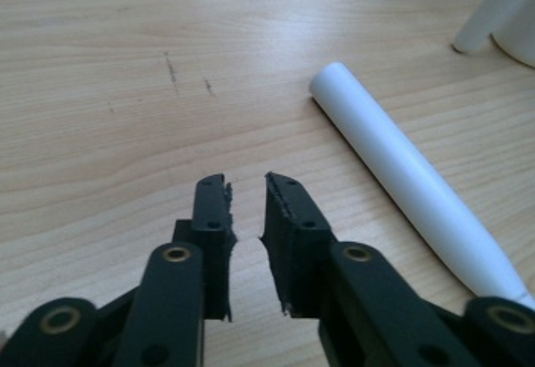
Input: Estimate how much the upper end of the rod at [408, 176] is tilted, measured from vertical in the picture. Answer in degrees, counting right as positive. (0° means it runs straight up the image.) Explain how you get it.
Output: Ends: upper [320, 70]; lower [523, 313]
Result: -40
